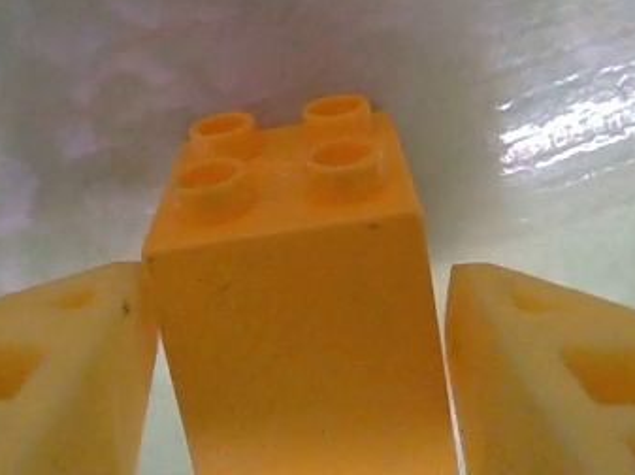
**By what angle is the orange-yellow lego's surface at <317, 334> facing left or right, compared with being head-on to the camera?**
right by 1°

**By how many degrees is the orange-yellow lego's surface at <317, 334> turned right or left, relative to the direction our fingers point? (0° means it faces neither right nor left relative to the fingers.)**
right by 1°

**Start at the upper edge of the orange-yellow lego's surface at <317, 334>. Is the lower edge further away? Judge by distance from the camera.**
yep

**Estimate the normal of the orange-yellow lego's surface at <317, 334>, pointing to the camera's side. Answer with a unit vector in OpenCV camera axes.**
[0.02, 0.46, -0.89]

